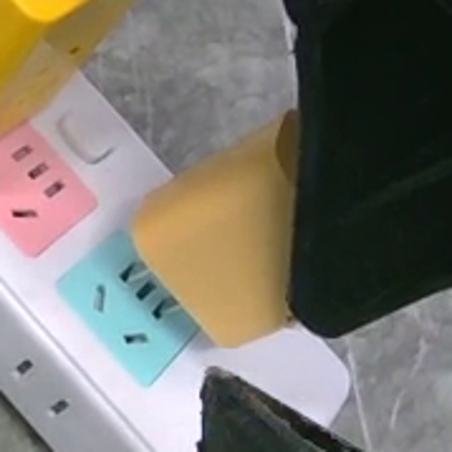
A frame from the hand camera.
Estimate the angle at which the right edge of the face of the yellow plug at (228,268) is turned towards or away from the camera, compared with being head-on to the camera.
Towards by 23 deg
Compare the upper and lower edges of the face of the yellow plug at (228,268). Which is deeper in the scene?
Lower
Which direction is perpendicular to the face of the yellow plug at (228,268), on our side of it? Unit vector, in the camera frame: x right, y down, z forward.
x=-0.35, y=0.46, z=-0.82
